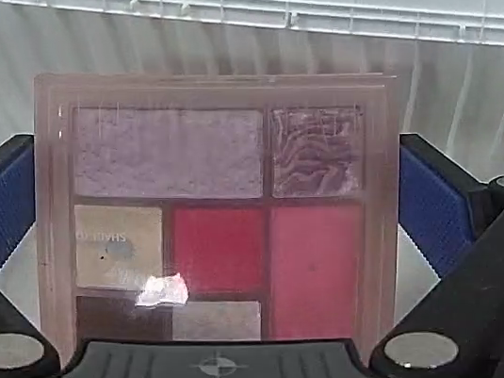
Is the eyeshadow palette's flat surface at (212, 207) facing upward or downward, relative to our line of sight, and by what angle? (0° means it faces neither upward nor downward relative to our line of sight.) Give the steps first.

Normal (right, down, forward): (0.02, -0.02, -1.00)
Result: 0°

